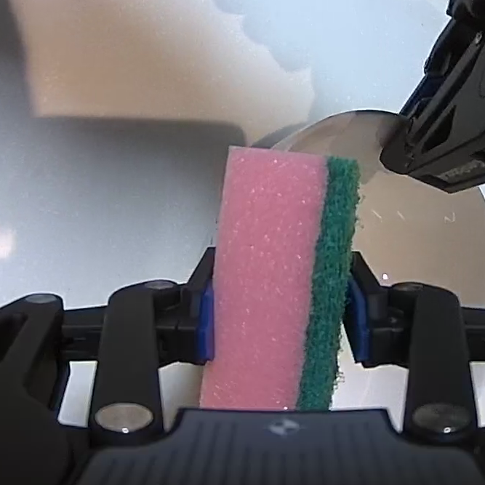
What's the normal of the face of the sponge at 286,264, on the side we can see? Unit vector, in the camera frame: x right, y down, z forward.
[-0.09, -0.10, -0.99]
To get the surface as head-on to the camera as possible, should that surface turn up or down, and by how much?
turn it down by 4 degrees
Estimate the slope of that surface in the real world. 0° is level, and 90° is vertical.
34 degrees
